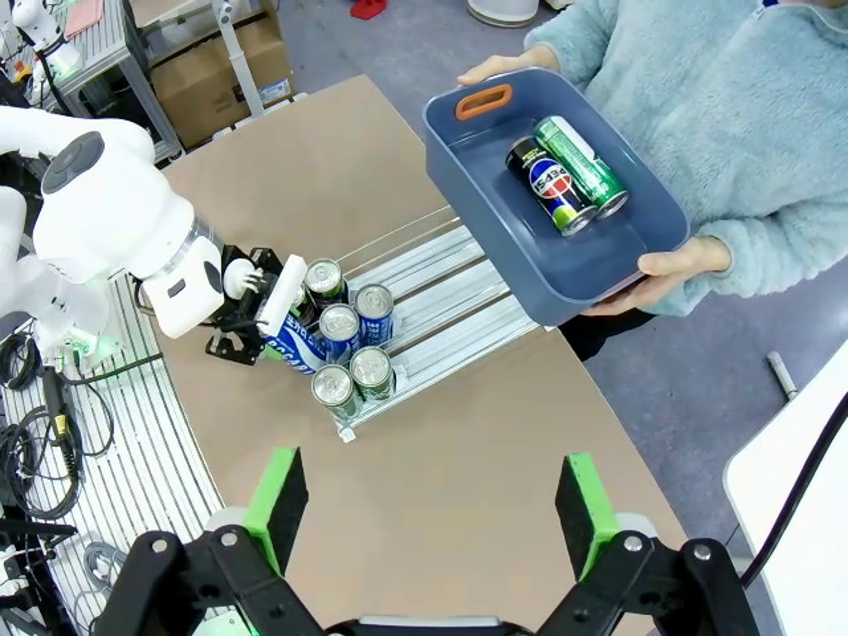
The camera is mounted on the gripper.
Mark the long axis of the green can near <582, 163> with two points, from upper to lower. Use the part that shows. <543, 118> and <619, 209>
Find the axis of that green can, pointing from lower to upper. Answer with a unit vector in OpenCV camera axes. [-0.51, -0.82, 0.25]
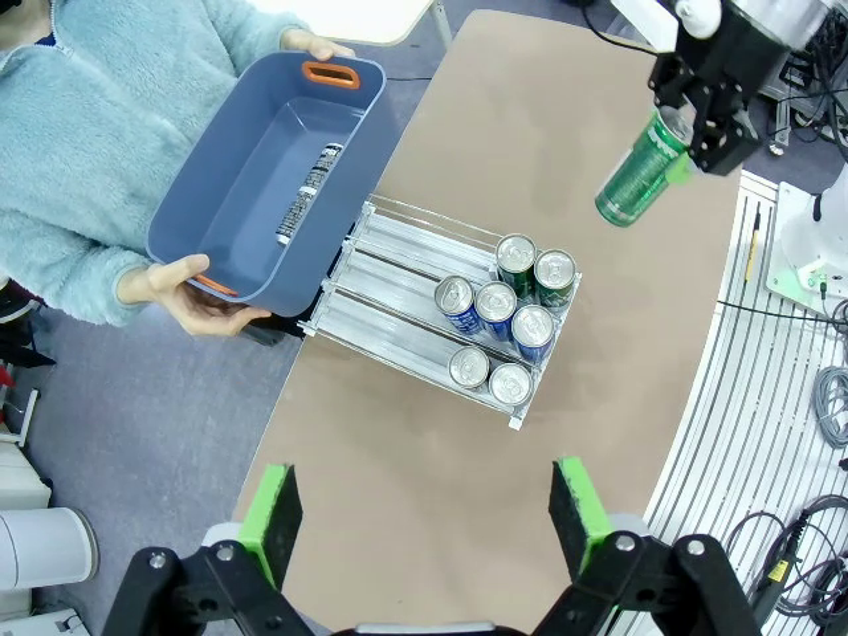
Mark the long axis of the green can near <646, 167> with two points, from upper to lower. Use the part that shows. <682, 113> and <609, 221>
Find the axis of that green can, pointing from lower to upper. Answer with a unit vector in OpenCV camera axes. [0.15, -0.47, -0.87]
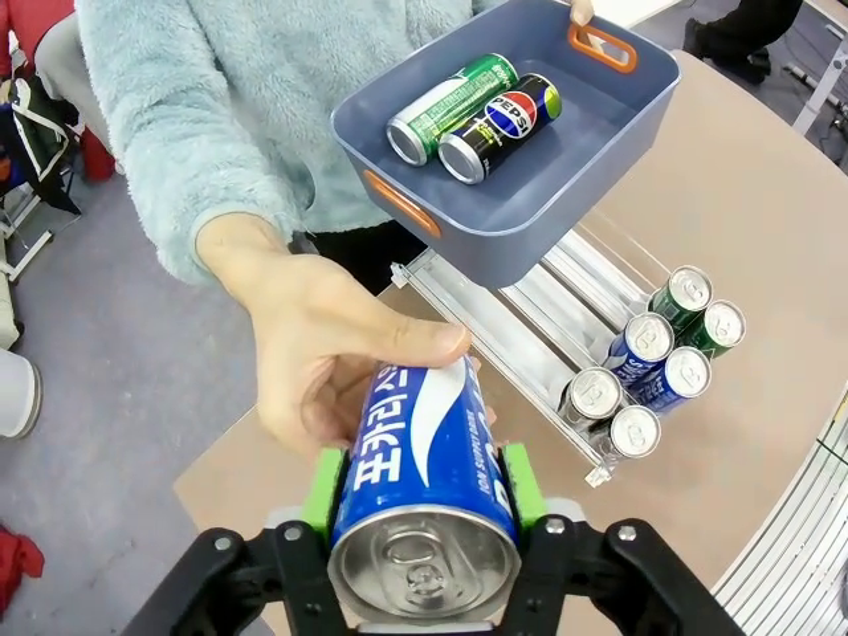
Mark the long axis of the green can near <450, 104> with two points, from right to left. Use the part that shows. <507, 59> and <394, 151>
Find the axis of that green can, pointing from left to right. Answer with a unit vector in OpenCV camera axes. [0.69, -0.71, 0.15]
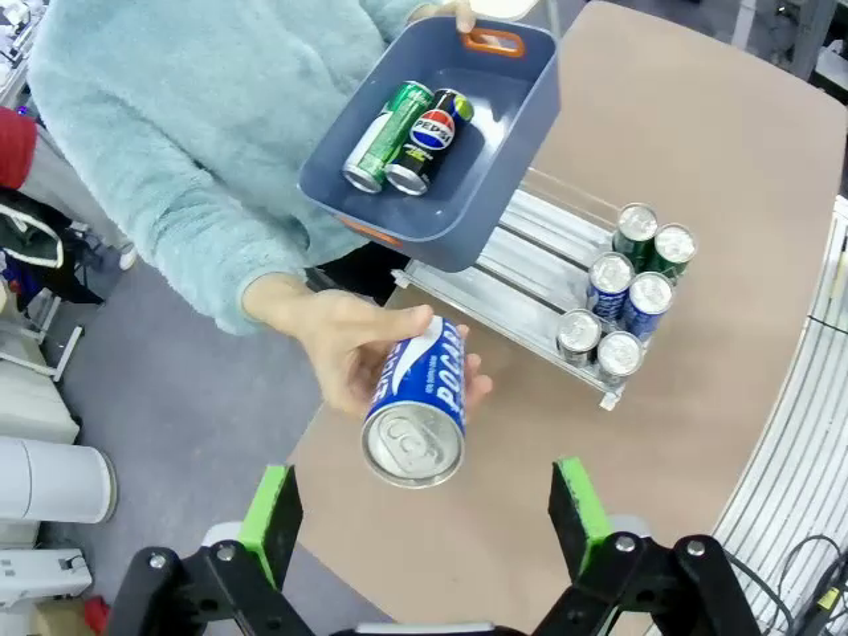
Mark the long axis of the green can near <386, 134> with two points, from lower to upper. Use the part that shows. <353, 185> and <420, 83>
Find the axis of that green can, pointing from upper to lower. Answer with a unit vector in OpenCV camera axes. [-0.50, 0.86, -0.01]
